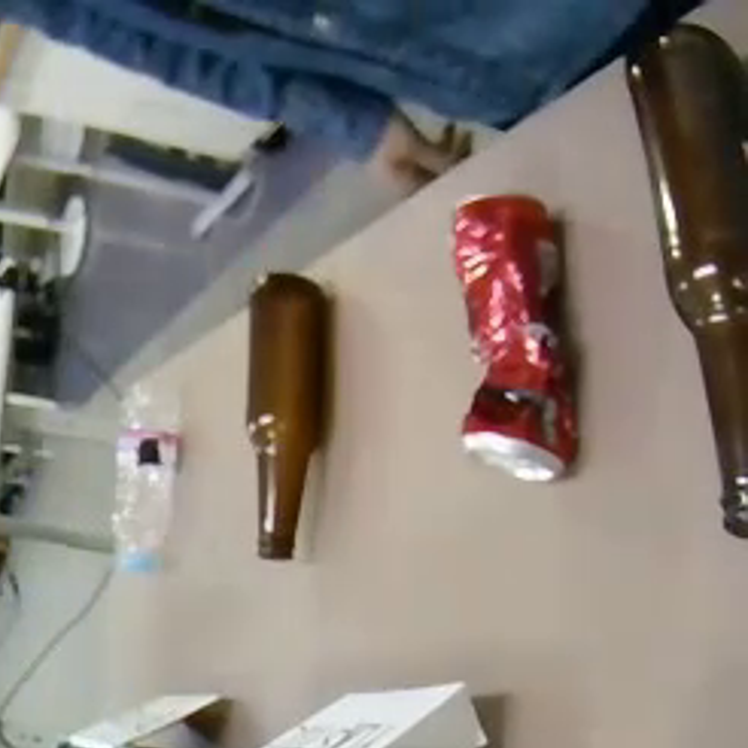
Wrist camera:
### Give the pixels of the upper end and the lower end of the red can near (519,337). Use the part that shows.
(499,197) and (531,478)

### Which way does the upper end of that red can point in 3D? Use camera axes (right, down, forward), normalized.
(-0.02, -0.92, 0.40)

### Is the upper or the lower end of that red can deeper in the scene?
the upper end

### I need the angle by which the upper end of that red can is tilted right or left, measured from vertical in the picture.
left by 6 deg

